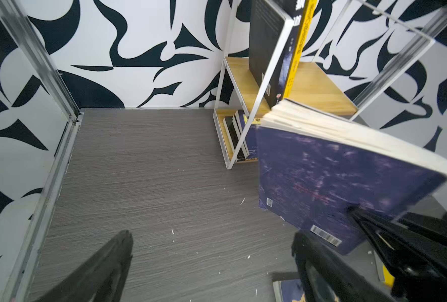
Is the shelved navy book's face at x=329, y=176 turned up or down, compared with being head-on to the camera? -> down
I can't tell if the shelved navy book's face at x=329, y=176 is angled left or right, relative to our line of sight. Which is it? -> left
